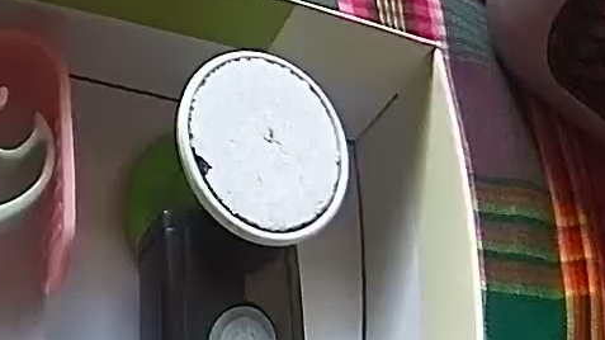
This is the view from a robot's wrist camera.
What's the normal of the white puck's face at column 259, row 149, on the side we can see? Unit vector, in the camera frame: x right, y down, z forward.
[0.50, -0.41, -0.76]
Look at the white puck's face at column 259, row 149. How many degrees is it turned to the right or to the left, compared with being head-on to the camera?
Right by 30 deg
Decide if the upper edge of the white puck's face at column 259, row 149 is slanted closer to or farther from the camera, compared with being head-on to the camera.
Farther
